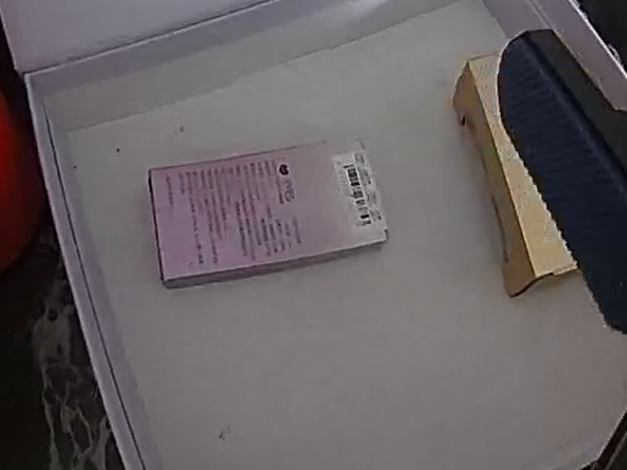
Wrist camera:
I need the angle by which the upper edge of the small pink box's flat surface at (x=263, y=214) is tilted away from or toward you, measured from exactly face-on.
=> 17 degrees away from me
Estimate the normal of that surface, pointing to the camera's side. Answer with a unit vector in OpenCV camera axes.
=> (0.04, -0.26, -0.96)
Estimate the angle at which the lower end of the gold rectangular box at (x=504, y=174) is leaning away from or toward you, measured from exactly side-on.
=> 19 degrees toward me
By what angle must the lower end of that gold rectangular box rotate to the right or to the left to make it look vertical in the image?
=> turn it 21 degrees to the left
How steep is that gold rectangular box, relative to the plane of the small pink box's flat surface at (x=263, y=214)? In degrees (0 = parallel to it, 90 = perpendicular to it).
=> 4 degrees
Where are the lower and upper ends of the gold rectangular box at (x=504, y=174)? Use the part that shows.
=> (x=545, y=285) and (x=460, y=62)
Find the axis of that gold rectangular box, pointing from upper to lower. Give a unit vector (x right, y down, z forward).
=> (0.21, 0.92, -0.32)
